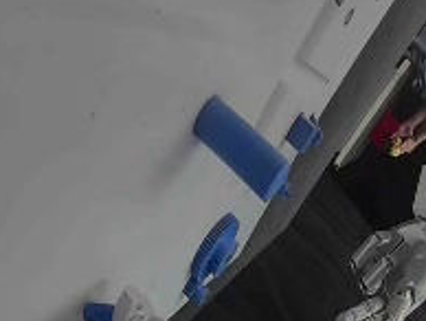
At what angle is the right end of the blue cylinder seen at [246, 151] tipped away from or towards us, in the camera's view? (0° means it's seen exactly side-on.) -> 18° towards.
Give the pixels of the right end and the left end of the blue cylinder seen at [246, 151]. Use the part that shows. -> [288, 194] and [201, 111]
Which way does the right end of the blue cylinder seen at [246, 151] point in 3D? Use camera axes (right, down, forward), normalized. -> x=0.74, y=0.57, z=-0.37
